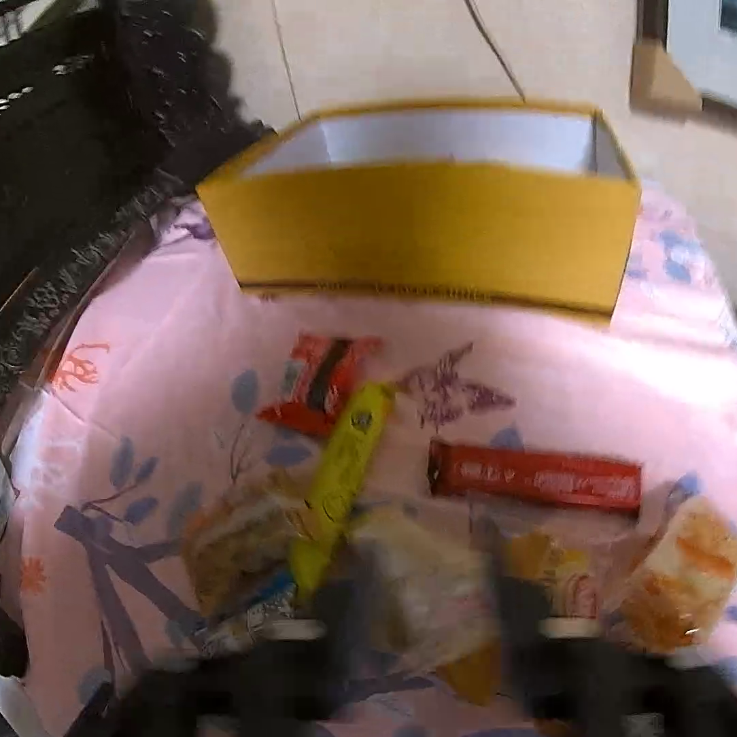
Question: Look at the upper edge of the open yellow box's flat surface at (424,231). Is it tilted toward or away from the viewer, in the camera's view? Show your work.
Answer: Normal (right, down, forward): [-0.32, 0.76, -0.57]
Result: toward

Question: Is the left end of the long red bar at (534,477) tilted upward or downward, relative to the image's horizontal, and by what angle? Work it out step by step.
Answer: Ends: left (427,464); right (642,489)
Result: 7° up

